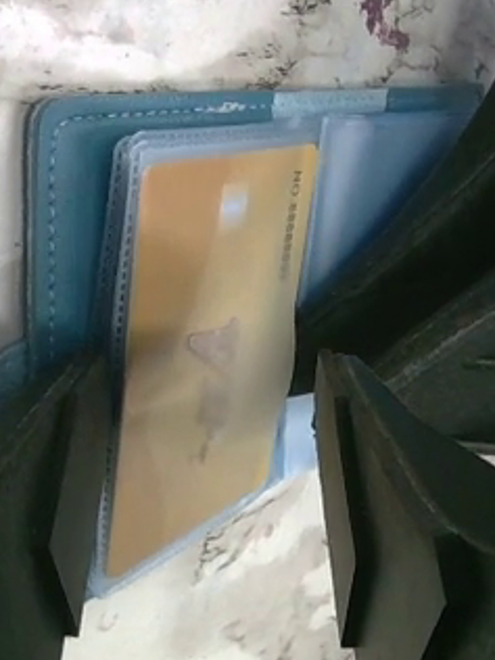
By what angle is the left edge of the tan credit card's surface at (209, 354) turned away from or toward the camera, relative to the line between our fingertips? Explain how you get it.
Normal (right, down, forward): (0.74, 0.35, -0.57)
Line between the fingertips: (1.00, 0.00, 0.00)
Result: Toward the camera by 48°.

